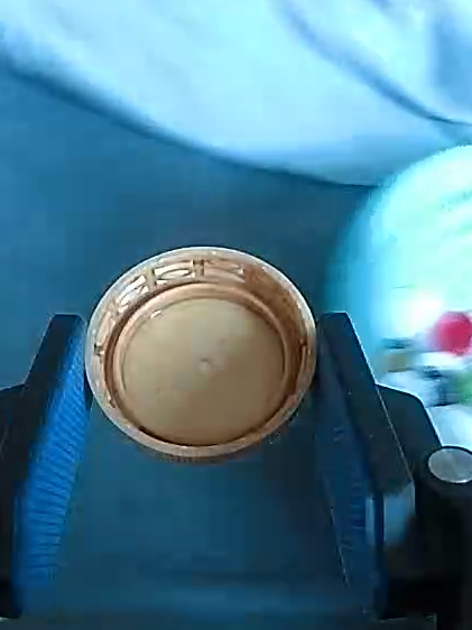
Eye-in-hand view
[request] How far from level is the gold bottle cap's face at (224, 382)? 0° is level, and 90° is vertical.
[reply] 21 degrees
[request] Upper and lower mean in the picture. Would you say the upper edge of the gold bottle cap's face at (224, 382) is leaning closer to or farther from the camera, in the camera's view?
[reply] farther from the camera
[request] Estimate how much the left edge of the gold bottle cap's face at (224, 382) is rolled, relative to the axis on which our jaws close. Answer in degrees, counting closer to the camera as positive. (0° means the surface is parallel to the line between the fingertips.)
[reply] 1
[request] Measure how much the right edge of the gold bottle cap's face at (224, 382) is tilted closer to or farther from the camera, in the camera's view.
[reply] 5 degrees farther from the camera
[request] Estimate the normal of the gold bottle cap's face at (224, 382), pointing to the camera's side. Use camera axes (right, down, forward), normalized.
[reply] (0.09, -0.35, -0.93)
